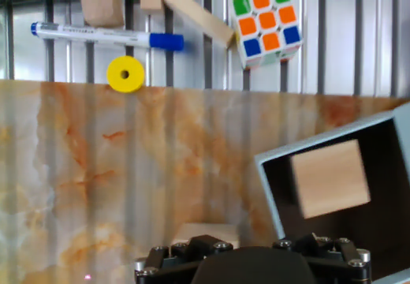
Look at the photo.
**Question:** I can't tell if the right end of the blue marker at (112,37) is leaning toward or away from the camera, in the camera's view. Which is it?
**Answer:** Toward the camera

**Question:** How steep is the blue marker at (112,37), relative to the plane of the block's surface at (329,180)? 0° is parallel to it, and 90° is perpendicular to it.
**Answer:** 1 degree

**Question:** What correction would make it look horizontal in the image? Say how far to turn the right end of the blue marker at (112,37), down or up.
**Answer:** Turn it up by 5 degrees

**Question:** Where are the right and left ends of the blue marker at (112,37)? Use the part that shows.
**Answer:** (183,43) and (31,30)

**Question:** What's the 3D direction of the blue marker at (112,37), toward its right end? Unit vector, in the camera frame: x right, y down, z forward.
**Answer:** [0.99, 0.08, -0.08]

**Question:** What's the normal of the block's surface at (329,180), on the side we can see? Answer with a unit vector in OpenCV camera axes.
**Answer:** [-0.10, 0.05, -0.99]

